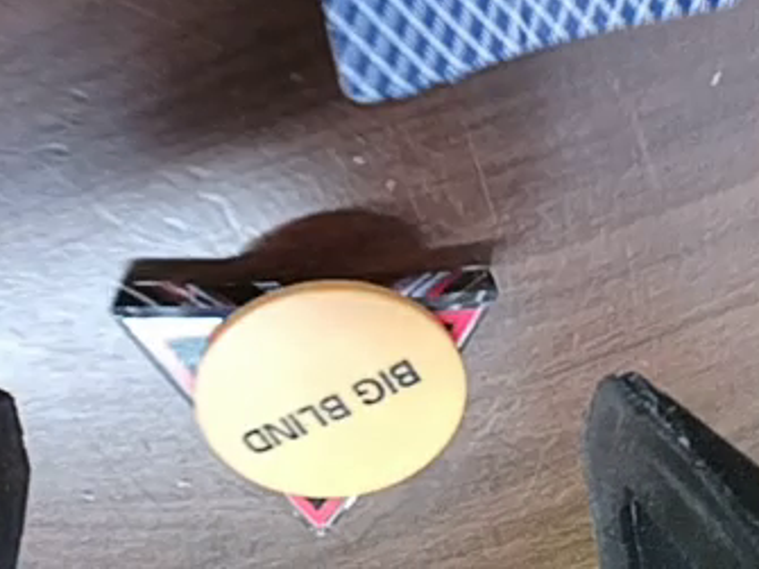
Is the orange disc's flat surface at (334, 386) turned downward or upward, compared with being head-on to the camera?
Down
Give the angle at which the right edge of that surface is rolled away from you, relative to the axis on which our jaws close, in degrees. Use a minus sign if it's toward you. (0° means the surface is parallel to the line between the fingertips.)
-1
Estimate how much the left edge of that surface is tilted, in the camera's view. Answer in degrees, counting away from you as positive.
-1
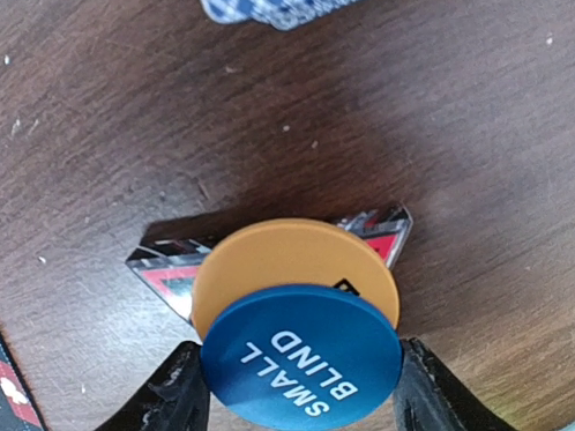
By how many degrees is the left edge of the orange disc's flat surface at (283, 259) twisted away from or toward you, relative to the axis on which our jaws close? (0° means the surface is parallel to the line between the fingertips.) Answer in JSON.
{"direction": "away", "degrees": 3}
